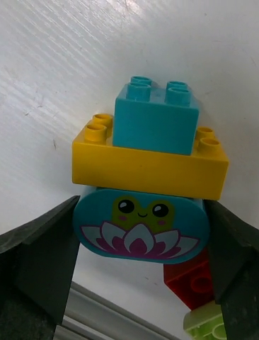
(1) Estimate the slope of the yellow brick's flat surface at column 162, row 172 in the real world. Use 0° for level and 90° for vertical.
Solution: 4°
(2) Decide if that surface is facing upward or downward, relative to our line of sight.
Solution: downward
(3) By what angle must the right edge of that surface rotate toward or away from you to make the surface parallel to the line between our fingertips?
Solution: turn it toward me by 1°
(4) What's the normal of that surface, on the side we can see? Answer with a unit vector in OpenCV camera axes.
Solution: (-0.07, 0.35, -0.93)
